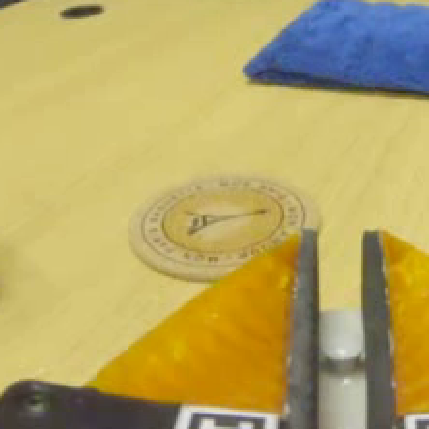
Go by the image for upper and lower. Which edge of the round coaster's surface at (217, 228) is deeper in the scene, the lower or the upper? The upper edge
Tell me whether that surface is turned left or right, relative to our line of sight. Left
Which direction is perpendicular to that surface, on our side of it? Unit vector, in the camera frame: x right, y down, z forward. x=-0.18, y=-0.80, z=-0.57
